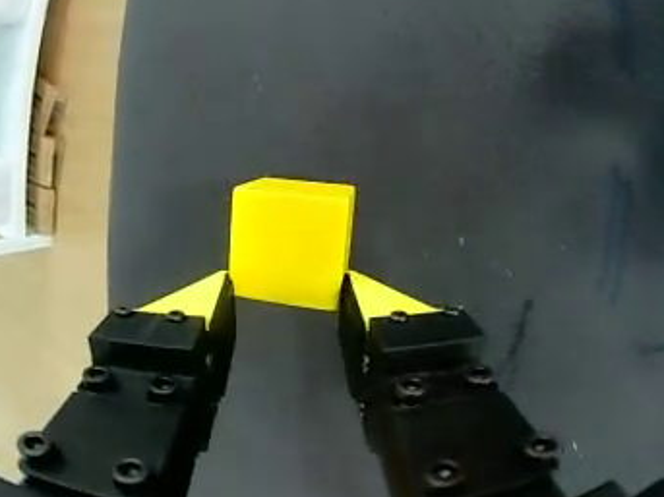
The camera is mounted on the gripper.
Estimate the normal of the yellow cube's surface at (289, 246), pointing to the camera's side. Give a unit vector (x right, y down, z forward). [-0.01, 0.25, -0.97]
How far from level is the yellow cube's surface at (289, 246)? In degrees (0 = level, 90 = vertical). 14°
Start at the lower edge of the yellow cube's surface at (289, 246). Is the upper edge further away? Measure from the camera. No
